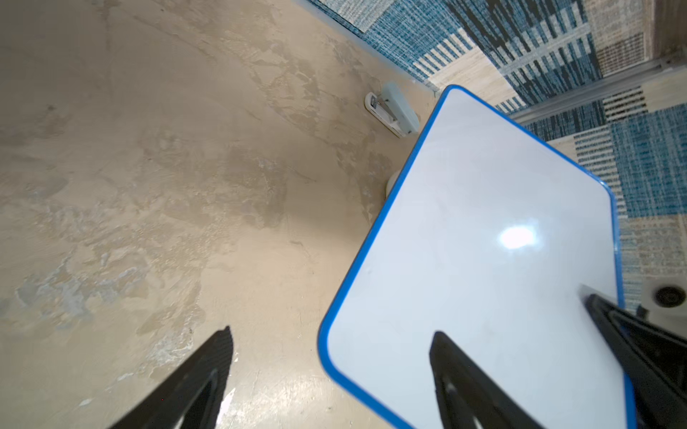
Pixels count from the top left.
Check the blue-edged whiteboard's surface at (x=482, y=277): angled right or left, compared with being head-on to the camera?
Right
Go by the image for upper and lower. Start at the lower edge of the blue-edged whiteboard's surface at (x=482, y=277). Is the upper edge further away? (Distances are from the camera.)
Yep
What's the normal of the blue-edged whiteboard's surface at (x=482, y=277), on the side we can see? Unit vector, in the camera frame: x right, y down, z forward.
x=0.32, y=-0.27, z=-0.91
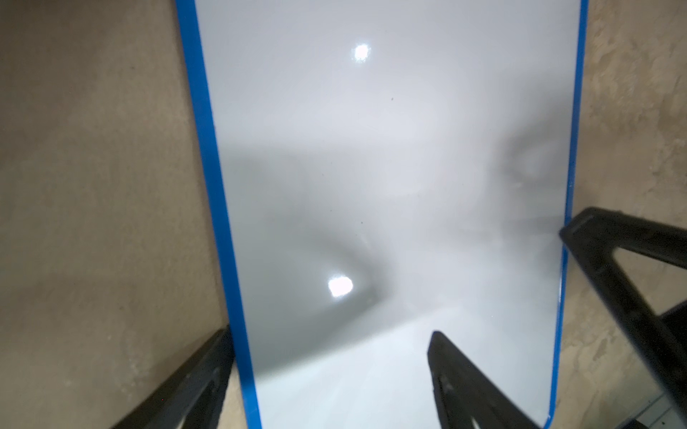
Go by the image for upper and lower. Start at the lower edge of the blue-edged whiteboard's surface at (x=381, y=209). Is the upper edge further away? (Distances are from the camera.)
Nope
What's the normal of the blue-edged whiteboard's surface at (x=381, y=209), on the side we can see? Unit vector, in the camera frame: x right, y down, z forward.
x=0.38, y=0.20, z=-0.91
